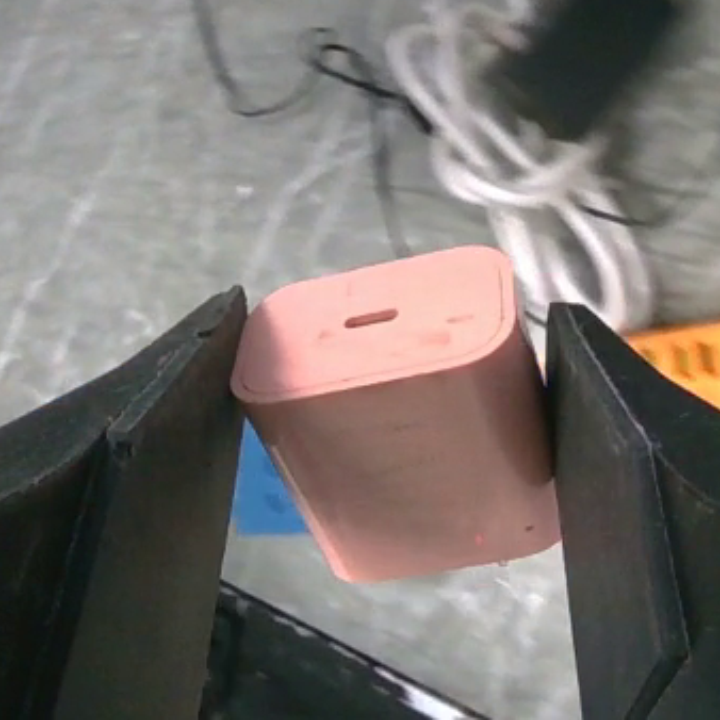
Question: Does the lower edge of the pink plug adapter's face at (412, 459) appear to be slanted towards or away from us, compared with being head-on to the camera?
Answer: away from us

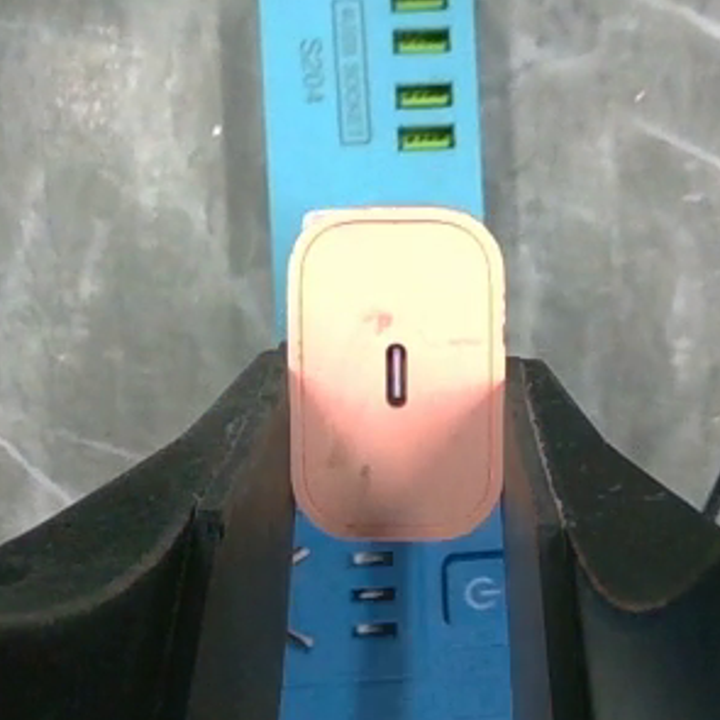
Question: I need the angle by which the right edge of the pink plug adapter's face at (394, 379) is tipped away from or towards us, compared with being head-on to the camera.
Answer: 3 deg towards us

